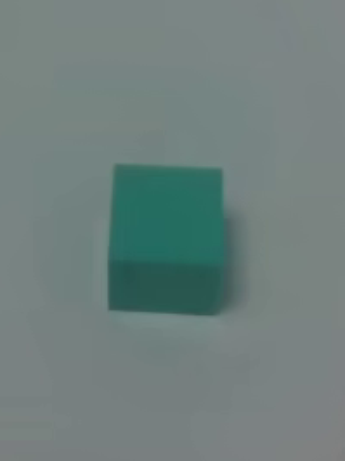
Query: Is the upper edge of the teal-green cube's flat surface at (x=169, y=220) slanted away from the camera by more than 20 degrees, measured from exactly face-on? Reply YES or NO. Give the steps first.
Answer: Normal (right, down, forward): x=0.08, y=-0.54, z=-0.84
Result: YES
